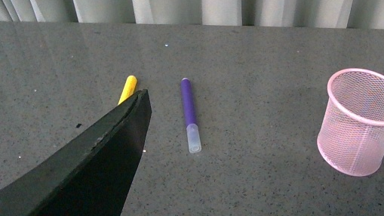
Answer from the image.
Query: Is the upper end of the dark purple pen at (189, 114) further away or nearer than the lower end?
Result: further away
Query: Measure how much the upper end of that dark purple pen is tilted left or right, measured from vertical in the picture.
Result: 8 degrees left
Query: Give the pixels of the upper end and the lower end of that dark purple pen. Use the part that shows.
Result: (184, 78) and (195, 152)
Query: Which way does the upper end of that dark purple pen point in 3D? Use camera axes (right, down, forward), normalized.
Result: [-0.12, -0.71, 0.69]
